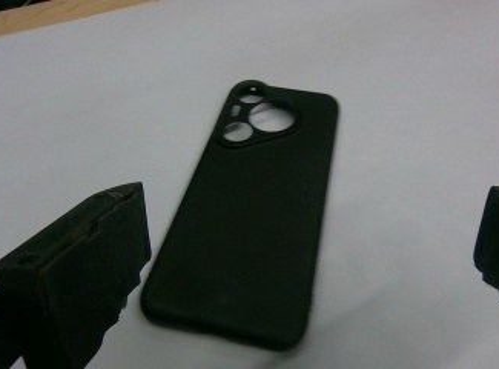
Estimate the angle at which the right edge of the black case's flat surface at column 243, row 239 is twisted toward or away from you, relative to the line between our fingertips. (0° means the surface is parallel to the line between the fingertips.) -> away by 1 deg
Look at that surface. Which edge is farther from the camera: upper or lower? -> upper
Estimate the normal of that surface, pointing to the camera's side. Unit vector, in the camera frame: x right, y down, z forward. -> [-0.07, -0.58, -0.81]
